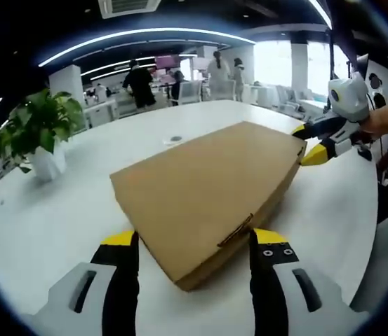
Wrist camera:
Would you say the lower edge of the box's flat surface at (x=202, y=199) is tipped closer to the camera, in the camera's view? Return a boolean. true
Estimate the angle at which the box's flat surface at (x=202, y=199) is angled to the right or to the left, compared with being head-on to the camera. 1° left
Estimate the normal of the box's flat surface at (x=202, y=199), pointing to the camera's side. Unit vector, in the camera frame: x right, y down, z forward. (-0.05, -0.80, -0.60)
